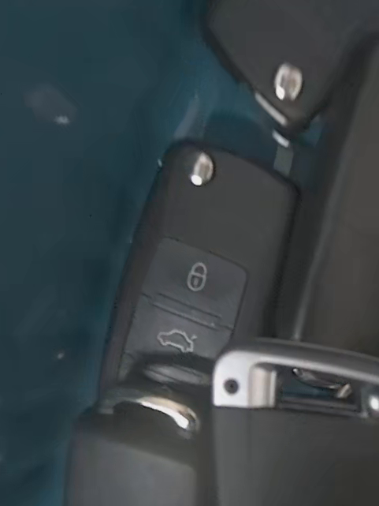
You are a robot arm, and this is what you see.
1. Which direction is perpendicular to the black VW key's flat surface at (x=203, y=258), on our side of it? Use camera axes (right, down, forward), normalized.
x=-0.21, y=-0.03, z=-0.98
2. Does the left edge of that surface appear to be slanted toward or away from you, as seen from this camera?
Away.
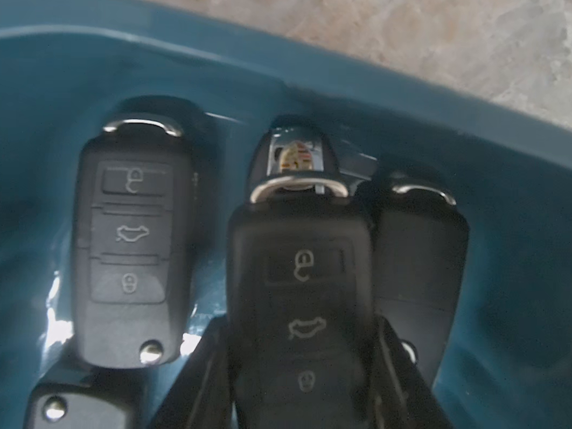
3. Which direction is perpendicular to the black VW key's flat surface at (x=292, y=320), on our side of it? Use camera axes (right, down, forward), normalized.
x=0.06, y=0.18, z=-0.98
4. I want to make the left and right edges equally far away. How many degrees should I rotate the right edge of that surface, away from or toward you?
Turn it toward me by 5°.
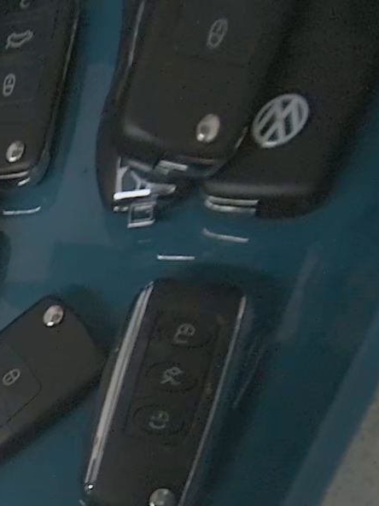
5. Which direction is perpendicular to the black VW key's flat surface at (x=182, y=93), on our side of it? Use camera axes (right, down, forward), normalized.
x=0.01, y=-0.23, z=-0.97
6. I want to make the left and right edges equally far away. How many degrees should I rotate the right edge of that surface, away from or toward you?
Turn it away from me by 2°.
